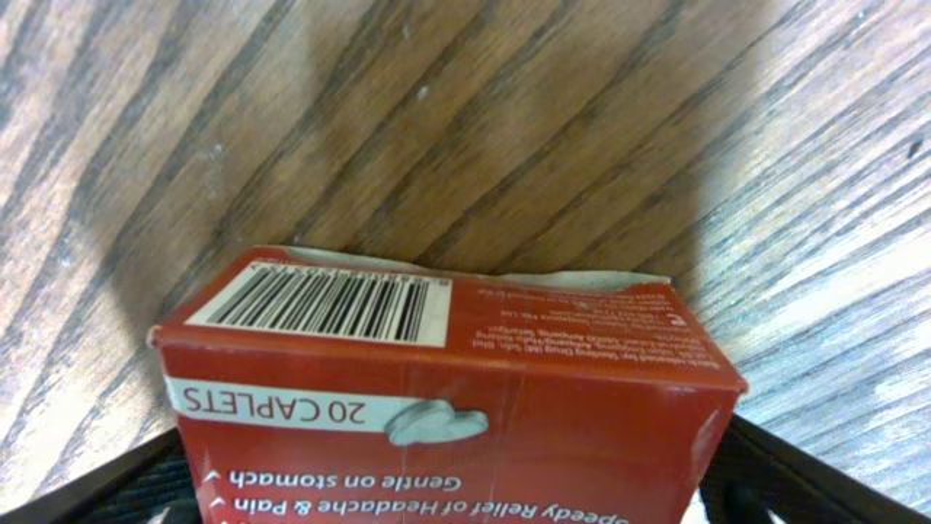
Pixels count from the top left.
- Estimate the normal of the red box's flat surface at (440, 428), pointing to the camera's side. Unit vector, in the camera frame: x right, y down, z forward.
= [0.02, 0.41, -0.91]
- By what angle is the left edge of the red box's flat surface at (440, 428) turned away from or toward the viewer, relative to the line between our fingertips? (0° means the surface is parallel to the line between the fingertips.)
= toward by 1 deg
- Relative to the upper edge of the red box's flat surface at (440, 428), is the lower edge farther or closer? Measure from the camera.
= farther
